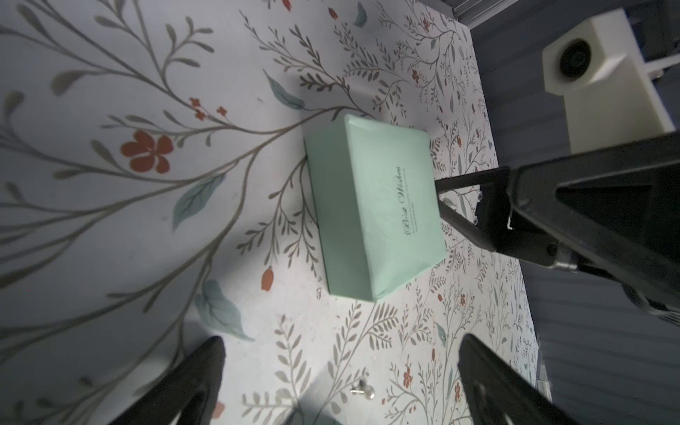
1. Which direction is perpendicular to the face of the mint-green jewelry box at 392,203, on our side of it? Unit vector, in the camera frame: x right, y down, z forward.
x=0.65, y=-0.12, z=-0.75
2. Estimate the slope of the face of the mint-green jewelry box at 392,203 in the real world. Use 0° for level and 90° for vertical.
4°.
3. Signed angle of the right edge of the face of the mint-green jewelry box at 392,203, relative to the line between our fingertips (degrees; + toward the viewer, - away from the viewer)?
-41
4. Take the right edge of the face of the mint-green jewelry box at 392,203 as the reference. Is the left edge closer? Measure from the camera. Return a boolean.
True
